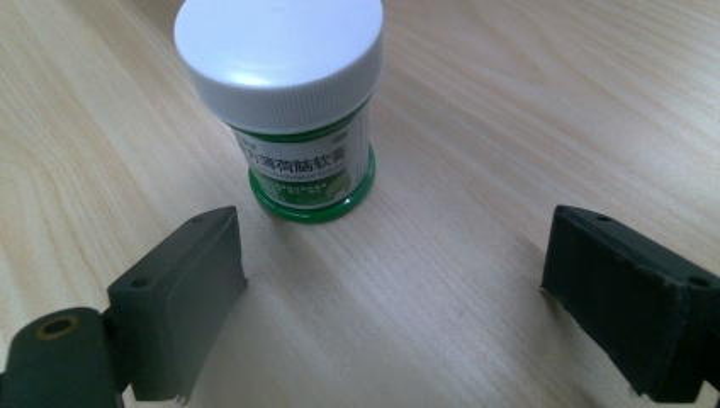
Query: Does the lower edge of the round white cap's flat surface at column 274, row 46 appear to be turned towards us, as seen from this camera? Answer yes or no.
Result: yes
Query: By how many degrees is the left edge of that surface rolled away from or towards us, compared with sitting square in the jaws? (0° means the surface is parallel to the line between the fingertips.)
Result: 1 degree away from us
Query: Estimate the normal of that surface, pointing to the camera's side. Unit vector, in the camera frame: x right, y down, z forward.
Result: [-0.01, -0.45, -0.89]
